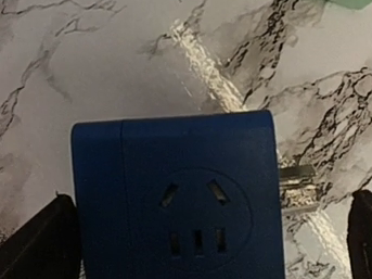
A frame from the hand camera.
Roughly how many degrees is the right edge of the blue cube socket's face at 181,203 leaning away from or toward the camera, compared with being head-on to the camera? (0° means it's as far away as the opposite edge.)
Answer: 4 degrees toward the camera.
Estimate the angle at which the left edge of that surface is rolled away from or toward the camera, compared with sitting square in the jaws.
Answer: 1 degree toward the camera.
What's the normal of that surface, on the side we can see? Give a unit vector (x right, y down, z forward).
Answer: (-0.06, 0.05, -1.00)
